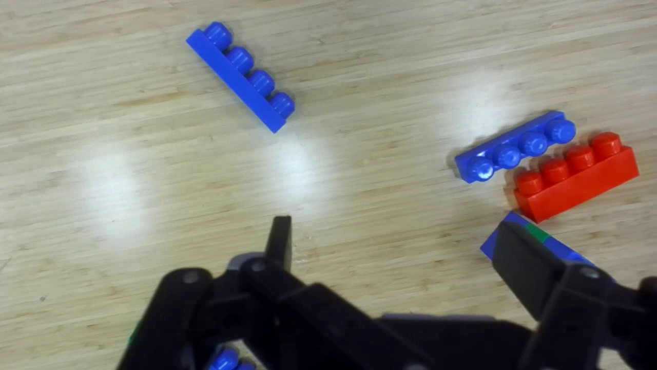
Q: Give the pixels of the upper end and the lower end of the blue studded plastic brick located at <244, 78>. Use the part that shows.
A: <199, 26> and <285, 123>
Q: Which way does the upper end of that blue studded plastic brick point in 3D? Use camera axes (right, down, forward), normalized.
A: [-0.65, -0.73, -0.22]
